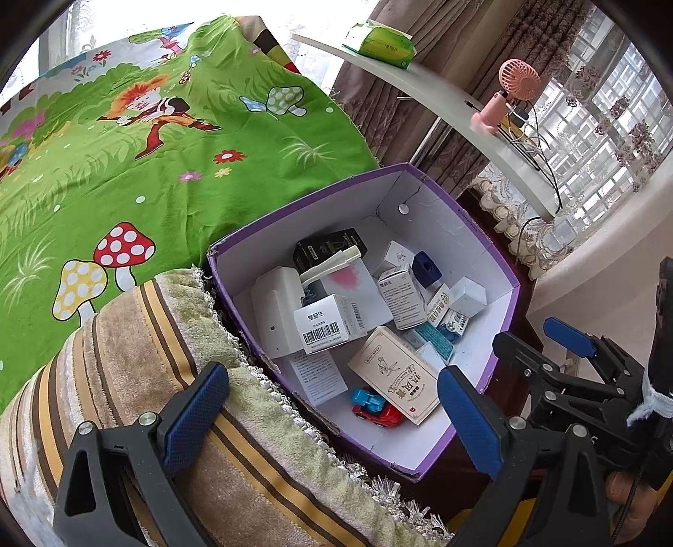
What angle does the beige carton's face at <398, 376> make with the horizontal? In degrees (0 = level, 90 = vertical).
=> 40°
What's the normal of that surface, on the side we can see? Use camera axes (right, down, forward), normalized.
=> (-0.31, -0.20, -0.93)
